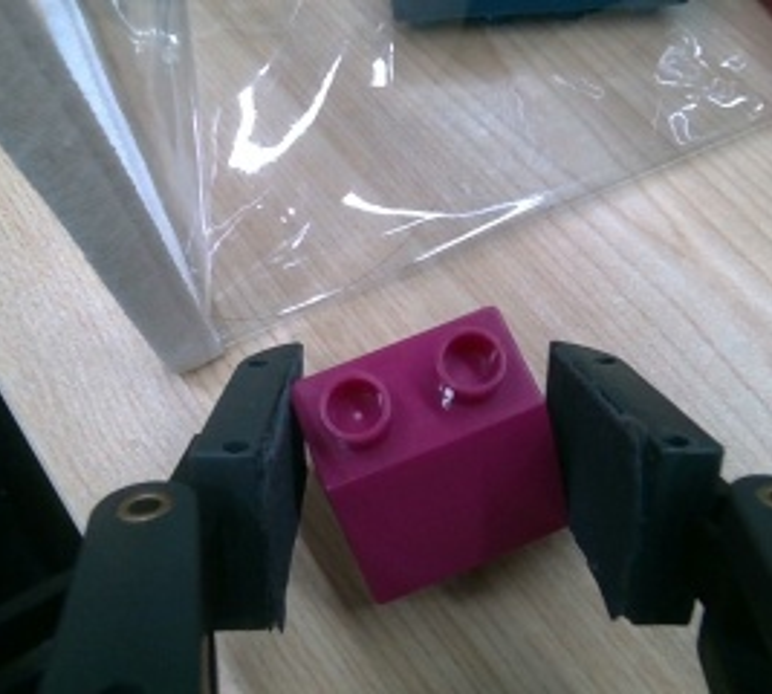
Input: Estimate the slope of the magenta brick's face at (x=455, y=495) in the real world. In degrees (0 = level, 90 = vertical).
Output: 37 degrees.
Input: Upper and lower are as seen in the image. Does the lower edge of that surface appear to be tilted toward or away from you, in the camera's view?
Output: Away.
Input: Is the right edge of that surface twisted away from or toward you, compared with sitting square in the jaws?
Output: Away.
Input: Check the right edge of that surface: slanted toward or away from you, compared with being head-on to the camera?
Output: Away.
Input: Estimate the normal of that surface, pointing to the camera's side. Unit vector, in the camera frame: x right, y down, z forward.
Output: [0.23, 0.25, -0.94]
